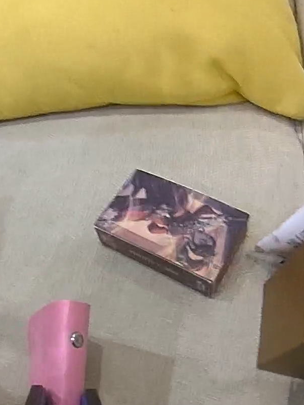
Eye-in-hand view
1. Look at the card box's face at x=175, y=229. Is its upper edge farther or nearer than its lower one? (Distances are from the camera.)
Farther
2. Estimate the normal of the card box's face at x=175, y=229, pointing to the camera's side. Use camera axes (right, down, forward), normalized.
x=-0.10, y=-0.61, z=-0.79
